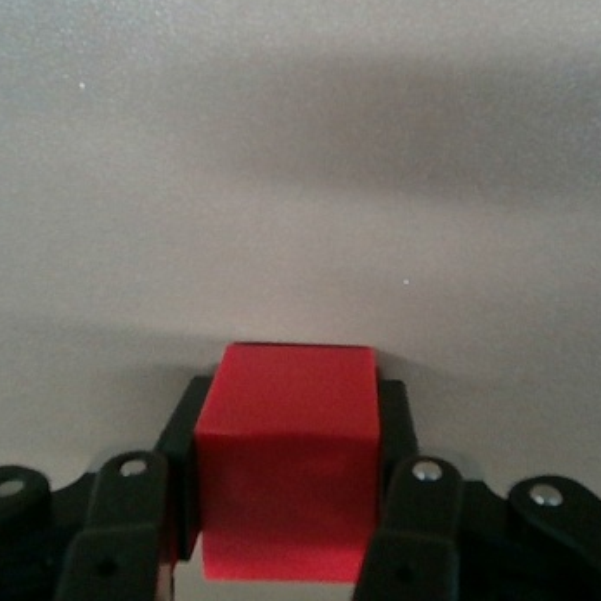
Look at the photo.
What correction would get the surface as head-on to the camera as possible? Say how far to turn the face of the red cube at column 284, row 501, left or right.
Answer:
turn it 7° right
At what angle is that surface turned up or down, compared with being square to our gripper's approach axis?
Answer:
9° down
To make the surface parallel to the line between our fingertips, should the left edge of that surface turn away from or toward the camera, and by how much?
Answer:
turn it 2° toward the camera
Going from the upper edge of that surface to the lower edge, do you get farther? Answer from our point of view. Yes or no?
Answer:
yes
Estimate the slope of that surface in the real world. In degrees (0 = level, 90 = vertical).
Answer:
0°
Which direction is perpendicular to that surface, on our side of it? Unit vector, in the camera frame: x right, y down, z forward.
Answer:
[-0.08, 0.39, -0.92]
